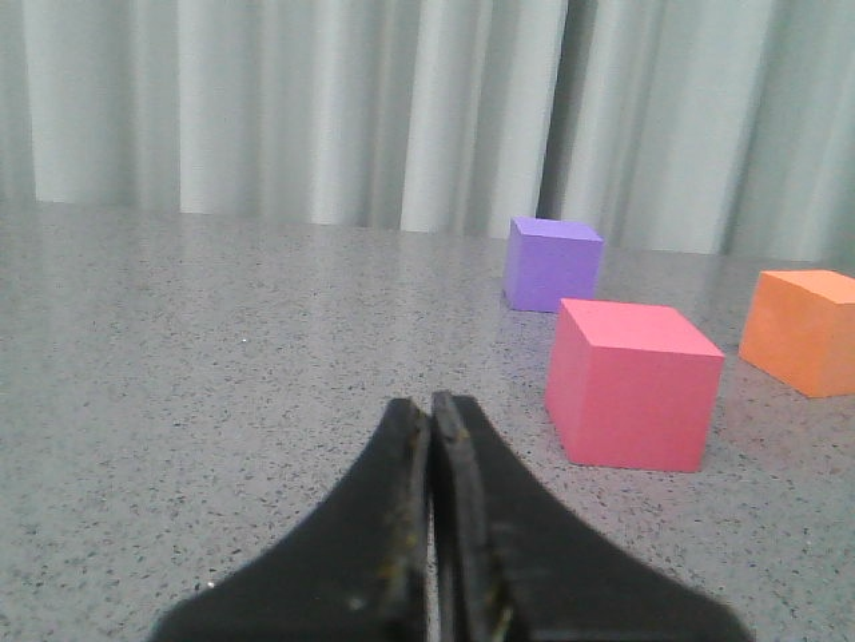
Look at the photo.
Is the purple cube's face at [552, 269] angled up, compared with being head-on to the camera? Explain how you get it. Normal (right, down, forward): (0.01, 0.37, -0.93)
Result: No.
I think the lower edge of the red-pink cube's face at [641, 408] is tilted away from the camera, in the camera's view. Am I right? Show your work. Normal (right, down, forward): (0.01, 0.37, -0.93)
Result: Yes.
